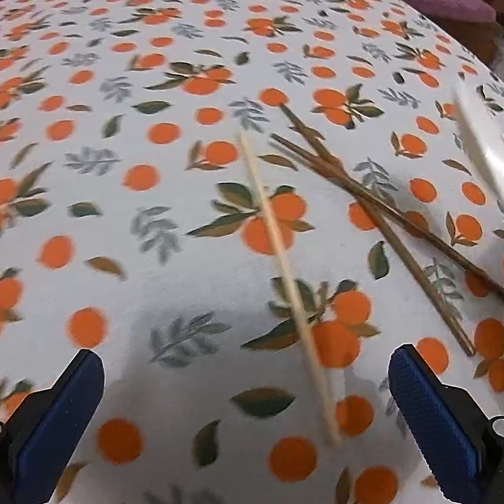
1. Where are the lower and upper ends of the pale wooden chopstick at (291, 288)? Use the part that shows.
(338, 446) and (240, 130)
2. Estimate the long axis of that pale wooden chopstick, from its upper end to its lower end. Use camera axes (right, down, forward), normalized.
[0.24, 0.86, -0.46]
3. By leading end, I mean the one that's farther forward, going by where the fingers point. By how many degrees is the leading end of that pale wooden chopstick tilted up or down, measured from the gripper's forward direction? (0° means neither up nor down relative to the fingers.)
up by 46°
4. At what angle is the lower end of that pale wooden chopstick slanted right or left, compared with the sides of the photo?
right by 17°
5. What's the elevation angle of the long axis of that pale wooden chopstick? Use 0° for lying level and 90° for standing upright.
1°
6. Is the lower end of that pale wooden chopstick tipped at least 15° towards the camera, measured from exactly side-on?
yes
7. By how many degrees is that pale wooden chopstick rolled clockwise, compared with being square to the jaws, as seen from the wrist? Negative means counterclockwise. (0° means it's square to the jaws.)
-18
